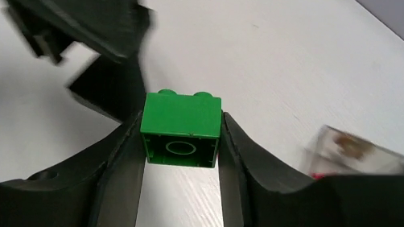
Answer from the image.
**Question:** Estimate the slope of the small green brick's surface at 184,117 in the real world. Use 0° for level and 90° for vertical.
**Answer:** 8 degrees

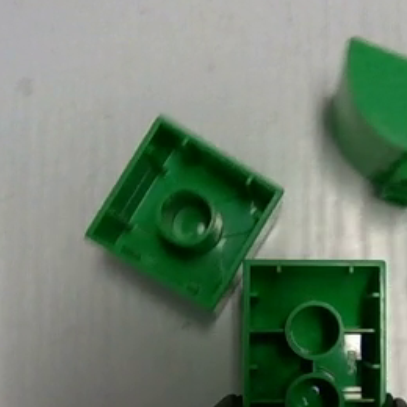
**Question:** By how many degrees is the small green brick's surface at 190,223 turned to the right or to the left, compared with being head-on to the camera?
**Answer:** 5 degrees left

